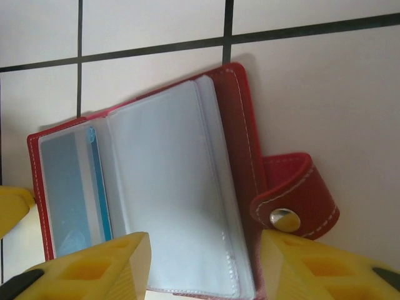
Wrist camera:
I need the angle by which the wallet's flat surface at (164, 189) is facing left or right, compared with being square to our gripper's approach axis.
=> 27° left
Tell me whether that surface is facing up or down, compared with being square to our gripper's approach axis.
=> Up
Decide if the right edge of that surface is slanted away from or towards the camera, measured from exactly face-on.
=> Towards the camera
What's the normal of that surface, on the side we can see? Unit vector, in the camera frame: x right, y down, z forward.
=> x=-0.43, y=0.02, z=-0.90
